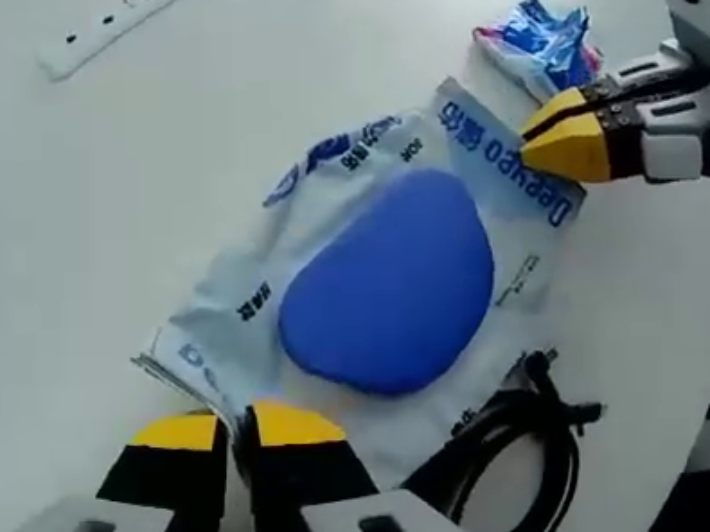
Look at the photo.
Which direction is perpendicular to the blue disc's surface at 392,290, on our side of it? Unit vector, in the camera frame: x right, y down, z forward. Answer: x=0.16, y=-0.26, z=-0.95
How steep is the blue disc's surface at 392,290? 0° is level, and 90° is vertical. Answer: 2°
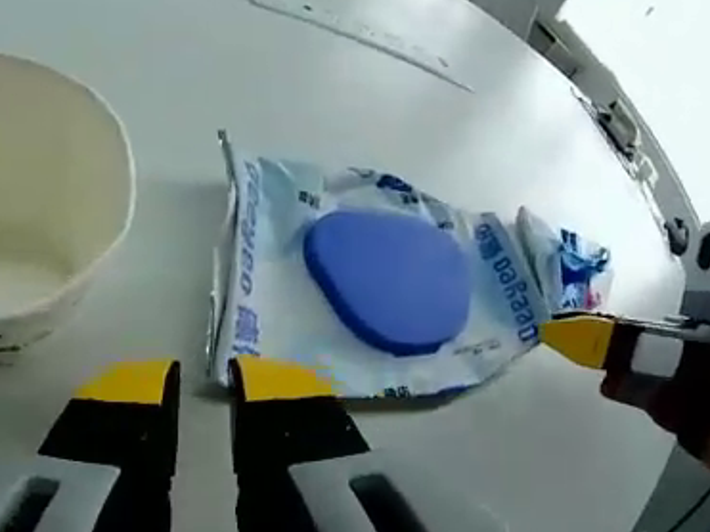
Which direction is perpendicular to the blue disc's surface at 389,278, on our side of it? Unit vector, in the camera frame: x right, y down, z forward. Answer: x=0.57, y=-0.45, z=-0.69
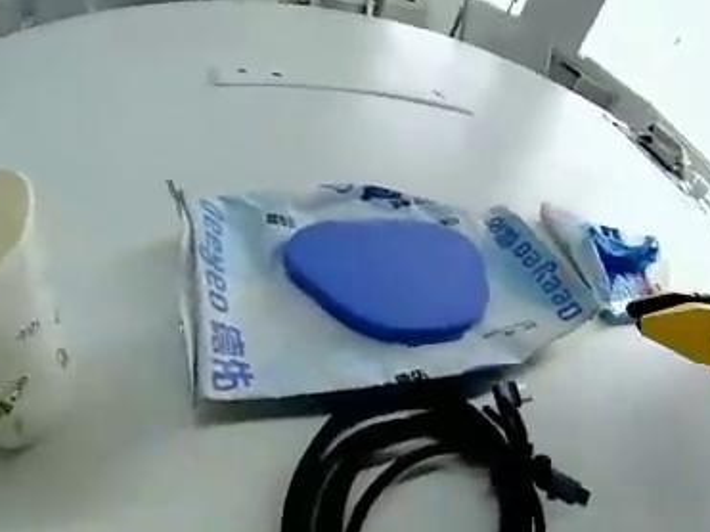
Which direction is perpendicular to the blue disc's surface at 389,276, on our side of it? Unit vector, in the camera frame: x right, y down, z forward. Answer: x=0.28, y=-0.69, z=-0.67
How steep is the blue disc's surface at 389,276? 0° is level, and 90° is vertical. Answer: 0°
